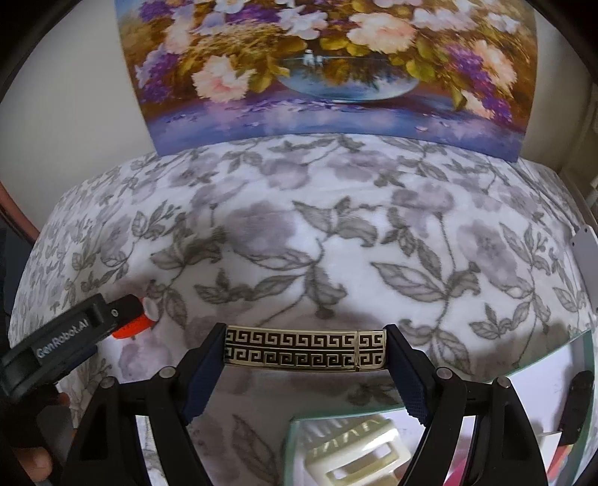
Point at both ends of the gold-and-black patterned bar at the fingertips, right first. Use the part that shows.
(385, 349) and (224, 345)
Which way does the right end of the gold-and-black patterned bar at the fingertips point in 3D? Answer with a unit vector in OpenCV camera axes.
[1.00, 0.01, -0.06]
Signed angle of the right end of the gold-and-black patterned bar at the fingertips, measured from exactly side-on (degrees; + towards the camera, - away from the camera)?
2
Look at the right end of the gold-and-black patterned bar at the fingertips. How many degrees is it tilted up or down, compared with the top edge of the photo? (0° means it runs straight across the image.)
Down by 2 degrees
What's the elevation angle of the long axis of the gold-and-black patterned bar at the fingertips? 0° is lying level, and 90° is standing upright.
4 degrees
